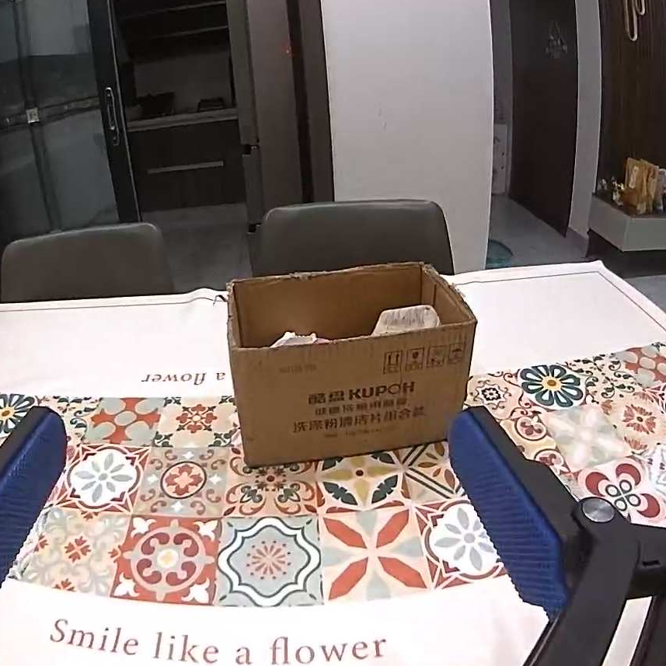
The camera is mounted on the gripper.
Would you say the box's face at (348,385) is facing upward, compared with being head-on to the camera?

No.

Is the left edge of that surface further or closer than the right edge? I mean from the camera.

Closer.

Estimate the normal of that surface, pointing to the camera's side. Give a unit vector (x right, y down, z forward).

[0.17, 0.53, -0.83]

